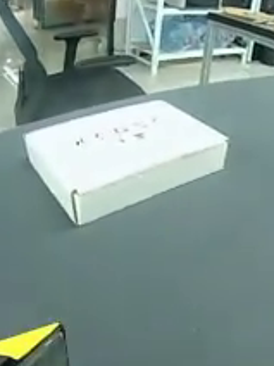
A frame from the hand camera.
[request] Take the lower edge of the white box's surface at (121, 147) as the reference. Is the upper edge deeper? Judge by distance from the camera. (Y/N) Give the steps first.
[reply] Normal (right, down, forward): (0.02, -0.82, -0.57)
Result: Y
